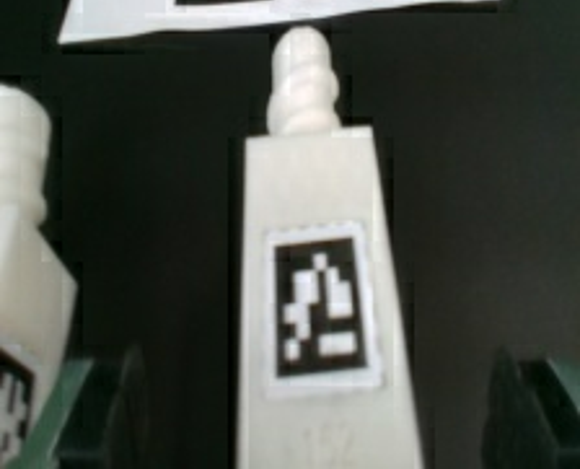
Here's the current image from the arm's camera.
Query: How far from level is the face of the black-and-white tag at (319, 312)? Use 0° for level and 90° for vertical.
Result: 1°.
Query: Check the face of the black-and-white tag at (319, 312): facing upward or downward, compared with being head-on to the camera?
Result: Upward.
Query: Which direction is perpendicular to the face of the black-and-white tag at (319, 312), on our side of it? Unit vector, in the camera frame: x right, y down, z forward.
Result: [-0.04, -0.64, -0.77]
